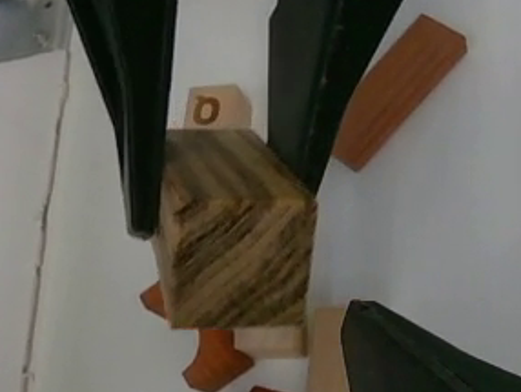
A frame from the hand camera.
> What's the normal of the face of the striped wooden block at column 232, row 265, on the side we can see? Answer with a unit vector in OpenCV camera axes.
(0.23, 0.33, -0.92)
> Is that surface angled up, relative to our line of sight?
No
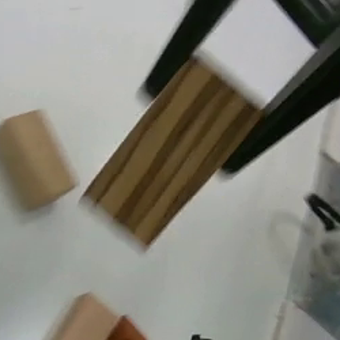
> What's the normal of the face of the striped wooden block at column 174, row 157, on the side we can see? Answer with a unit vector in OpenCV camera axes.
(-0.05, 0.12, -0.99)
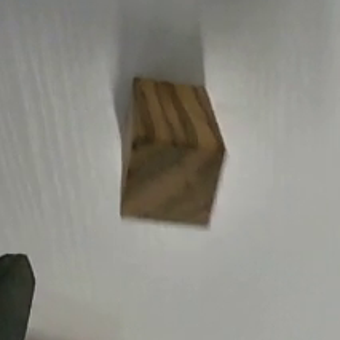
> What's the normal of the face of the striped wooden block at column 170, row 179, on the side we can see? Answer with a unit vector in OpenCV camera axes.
(0.07, 0.44, -0.90)
